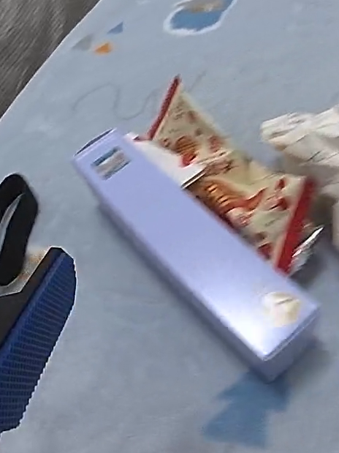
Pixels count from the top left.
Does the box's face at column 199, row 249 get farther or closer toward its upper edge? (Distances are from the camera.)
farther
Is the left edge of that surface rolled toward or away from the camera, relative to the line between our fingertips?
away
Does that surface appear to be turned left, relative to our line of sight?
yep
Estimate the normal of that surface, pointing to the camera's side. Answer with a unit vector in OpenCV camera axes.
(-0.25, -0.50, -0.83)
